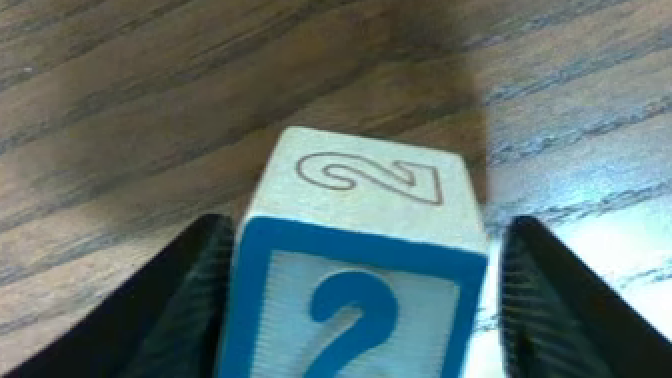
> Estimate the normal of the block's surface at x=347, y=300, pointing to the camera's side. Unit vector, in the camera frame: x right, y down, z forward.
(-0.05, 0.37, -0.93)
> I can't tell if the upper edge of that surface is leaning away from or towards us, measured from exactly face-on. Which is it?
towards
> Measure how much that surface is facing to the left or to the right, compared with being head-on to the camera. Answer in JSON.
{"direction": "left", "degrees": 2}
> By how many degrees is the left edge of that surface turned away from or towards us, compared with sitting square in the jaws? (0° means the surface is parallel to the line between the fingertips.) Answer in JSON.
{"direction": "away", "degrees": 1}
